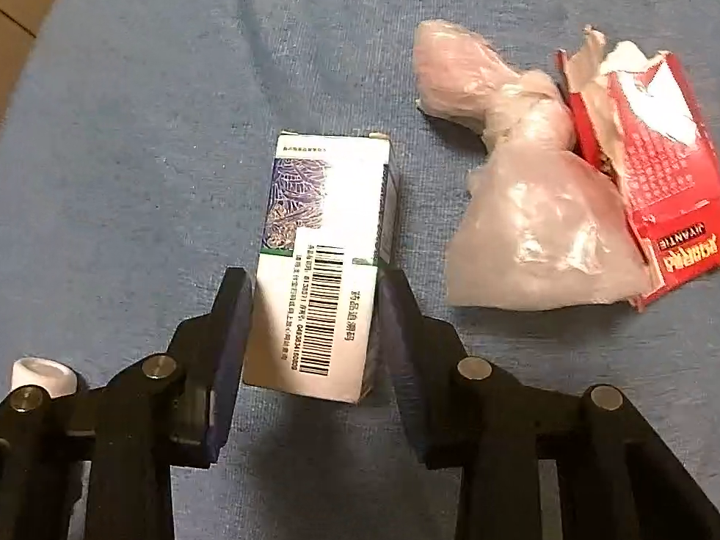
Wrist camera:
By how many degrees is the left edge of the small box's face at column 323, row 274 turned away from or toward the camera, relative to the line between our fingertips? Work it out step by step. Normal (right, down, forward): x=-0.14, y=-0.06, z=-0.99
Line between the fingertips: x=0.99, y=-0.01, z=0.12
Result: 15 degrees away from the camera
